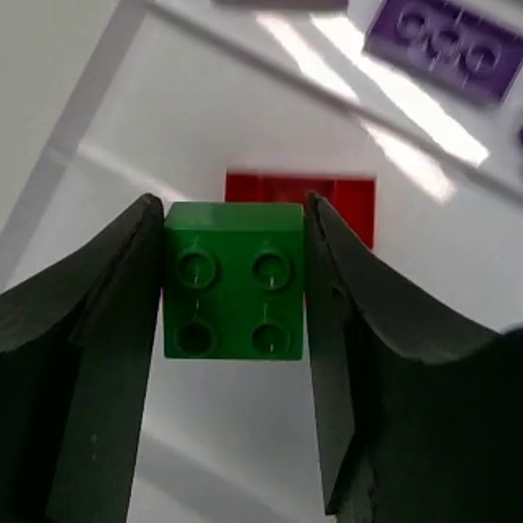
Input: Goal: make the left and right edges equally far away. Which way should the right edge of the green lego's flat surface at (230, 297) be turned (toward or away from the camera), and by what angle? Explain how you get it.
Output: Normal (right, down, forward): [-0.01, 0.39, -0.92]
Result: Turn it away from the camera by 3°
